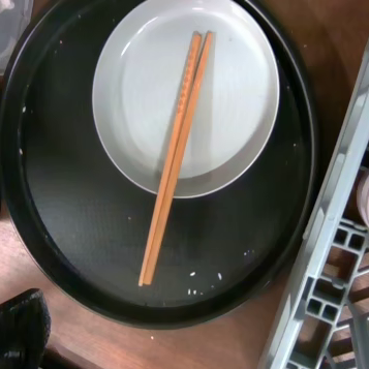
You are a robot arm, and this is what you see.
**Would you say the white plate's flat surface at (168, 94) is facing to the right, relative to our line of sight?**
no

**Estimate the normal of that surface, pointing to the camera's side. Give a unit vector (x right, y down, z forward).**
x=-0.40, y=0.11, z=-0.91

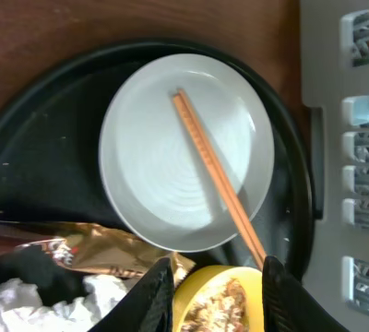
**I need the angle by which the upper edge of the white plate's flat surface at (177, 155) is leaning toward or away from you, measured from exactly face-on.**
toward me by 1°

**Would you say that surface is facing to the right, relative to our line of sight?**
yes

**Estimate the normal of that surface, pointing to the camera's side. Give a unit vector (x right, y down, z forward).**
x=0.47, y=0.05, z=-0.88

